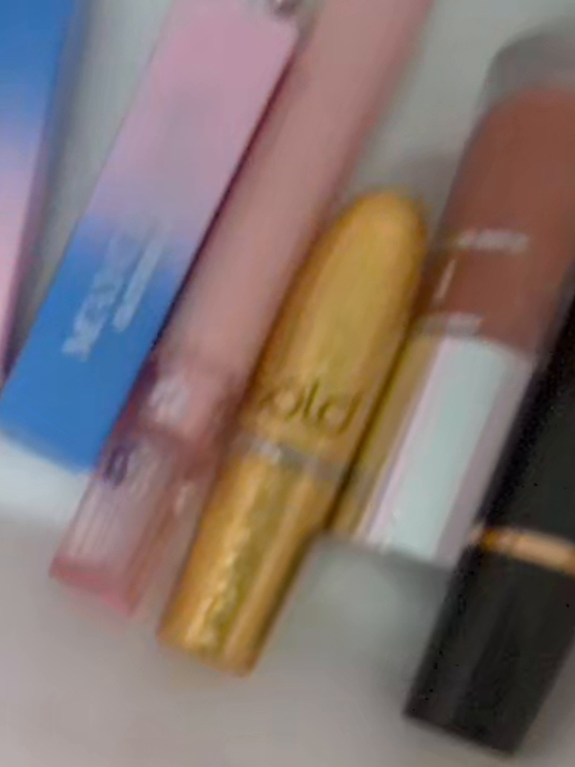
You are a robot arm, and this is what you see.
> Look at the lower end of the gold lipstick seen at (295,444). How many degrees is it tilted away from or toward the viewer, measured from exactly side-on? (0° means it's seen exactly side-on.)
6 deg toward
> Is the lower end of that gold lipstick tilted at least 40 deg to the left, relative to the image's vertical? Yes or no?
no
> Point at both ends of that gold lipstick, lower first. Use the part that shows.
(207,662) and (396,192)
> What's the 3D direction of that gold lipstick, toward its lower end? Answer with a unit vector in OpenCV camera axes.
x=-0.33, y=0.93, z=-0.14
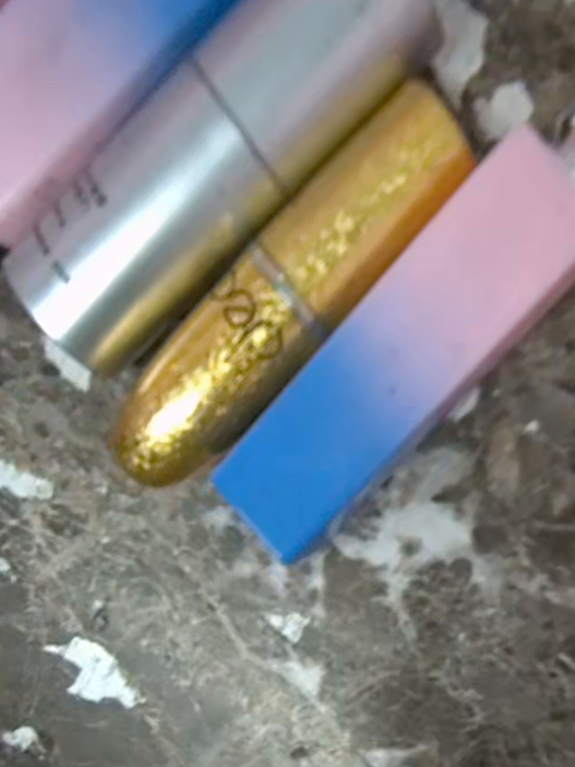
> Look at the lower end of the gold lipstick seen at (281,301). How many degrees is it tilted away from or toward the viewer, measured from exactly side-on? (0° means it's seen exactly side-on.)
2 deg away
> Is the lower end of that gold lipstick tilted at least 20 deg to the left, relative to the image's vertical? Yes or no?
yes
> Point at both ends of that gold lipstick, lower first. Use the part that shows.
(134,477) and (445,104)
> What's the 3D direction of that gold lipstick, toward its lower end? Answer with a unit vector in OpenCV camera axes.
x=-0.69, y=0.72, z=0.09
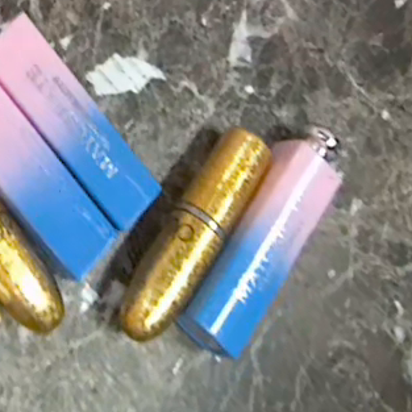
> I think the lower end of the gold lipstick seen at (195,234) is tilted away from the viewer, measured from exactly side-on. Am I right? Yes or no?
no
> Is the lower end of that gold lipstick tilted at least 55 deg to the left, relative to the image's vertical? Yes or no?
no
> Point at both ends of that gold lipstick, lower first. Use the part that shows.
(133,338) and (255,134)
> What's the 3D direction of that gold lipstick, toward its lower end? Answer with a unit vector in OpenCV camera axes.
x=-0.53, y=0.80, z=-0.29
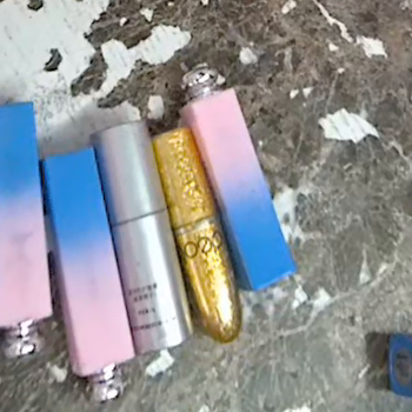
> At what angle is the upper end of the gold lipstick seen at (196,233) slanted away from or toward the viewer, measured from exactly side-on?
4 deg toward
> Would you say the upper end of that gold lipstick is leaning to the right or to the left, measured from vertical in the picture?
left
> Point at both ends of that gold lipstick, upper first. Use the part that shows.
(170,131) and (223,343)
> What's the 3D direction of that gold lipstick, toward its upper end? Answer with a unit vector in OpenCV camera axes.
x=-0.28, y=-0.96, z=-0.05
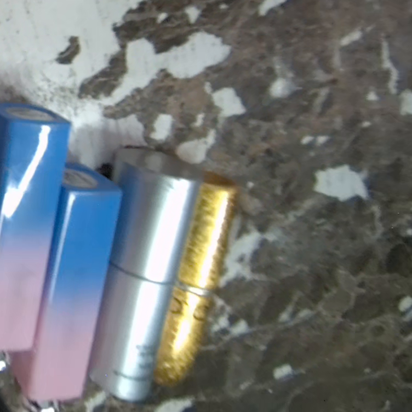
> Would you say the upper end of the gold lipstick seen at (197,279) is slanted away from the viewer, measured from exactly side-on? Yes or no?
no
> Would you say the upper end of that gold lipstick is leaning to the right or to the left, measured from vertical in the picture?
right
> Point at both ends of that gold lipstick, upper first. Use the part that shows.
(223,176) and (168,390)
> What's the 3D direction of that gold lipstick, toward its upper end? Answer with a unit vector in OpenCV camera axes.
x=0.27, y=-0.92, z=-0.30
